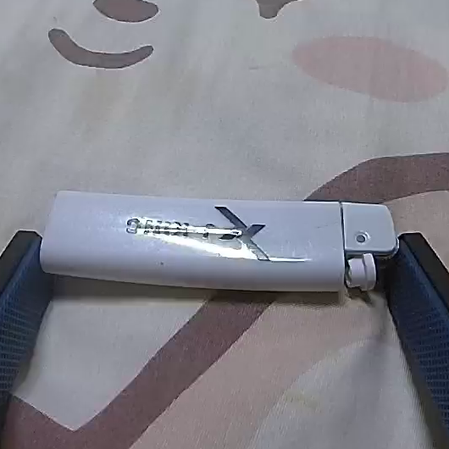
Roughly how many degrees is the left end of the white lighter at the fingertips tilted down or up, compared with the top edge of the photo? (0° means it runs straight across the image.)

3° up

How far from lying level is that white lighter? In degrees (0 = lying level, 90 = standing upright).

1°

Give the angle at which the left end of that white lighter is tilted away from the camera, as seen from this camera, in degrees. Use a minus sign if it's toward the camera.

5

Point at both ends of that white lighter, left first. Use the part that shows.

42,230 and 396,249

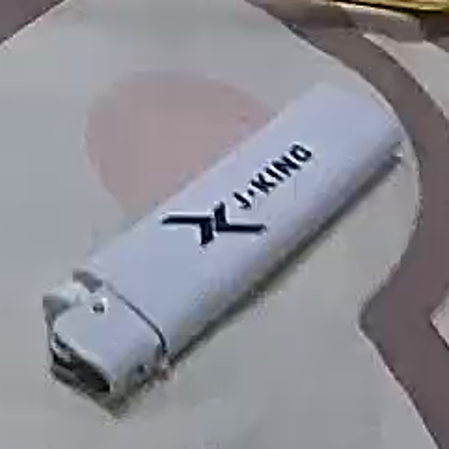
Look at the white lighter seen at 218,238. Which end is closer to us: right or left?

the left end

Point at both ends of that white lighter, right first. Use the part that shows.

377,97 and 54,373

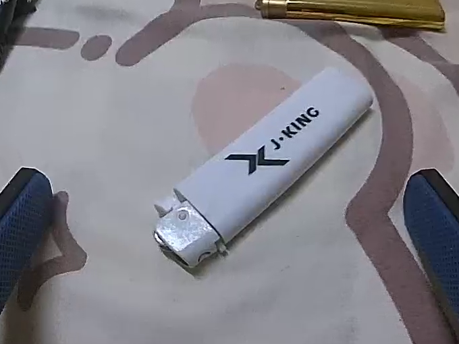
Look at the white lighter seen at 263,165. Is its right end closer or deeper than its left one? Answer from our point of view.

deeper

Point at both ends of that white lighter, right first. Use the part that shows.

357,73 and 164,250

